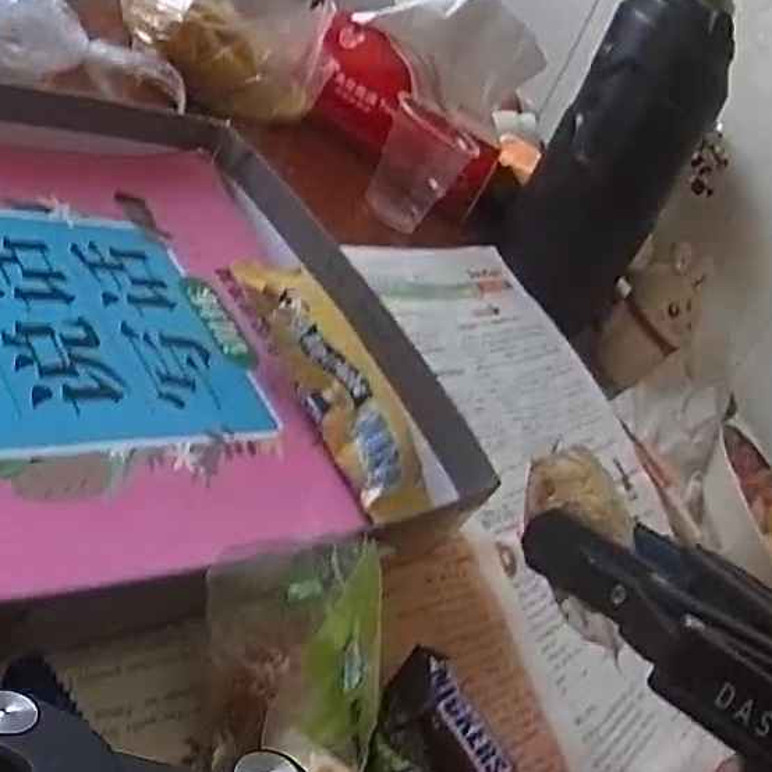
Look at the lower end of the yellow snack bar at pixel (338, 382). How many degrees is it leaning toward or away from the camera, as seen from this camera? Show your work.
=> Ends: lower (409, 521); upper (258, 248)
Axis, upper to lower (right, down, forward): [0.52, 0.82, -0.26]
Result: 17 degrees toward
